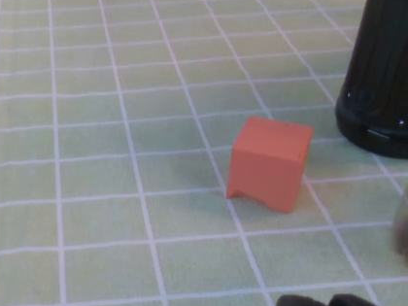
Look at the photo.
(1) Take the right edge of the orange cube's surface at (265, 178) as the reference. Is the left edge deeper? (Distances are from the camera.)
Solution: yes
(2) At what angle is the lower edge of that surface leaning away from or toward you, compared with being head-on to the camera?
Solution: away by 35°
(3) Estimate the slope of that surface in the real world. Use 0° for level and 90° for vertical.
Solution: 89°
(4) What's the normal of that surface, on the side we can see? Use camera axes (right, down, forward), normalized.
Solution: (-0.29, 0.52, -0.80)
